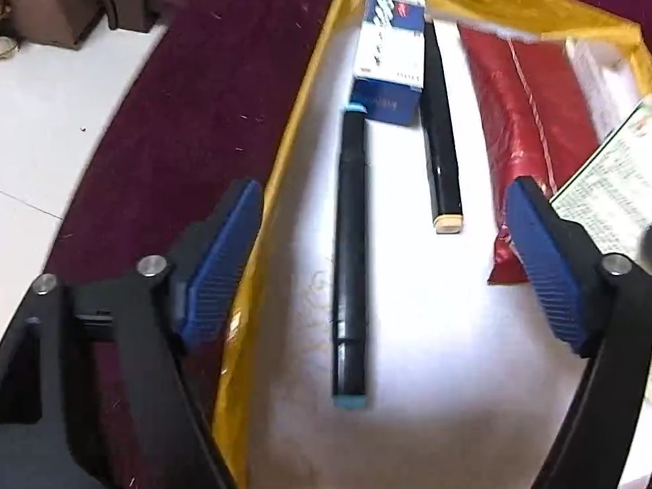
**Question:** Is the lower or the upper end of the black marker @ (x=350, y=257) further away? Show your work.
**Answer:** Ends: upper (x=354, y=103); lower (x=349, y=408)
Axis, lower to upper (right, down, forward): (0.05, -0.94, 0.32)
Result: upper

